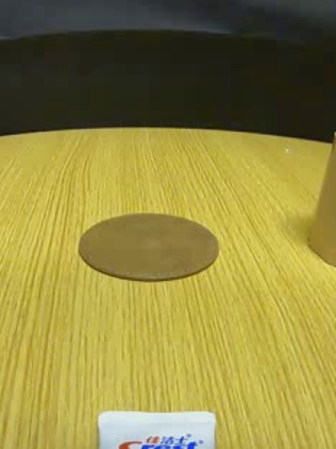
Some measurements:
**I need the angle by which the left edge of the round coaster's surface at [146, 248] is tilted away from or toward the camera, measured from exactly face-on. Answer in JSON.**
{"direction": "toward", "degrees": 2}

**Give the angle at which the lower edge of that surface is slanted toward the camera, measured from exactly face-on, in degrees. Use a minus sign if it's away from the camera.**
57

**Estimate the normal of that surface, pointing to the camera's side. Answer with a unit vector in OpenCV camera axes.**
(0.05, -0.87, -0.49)

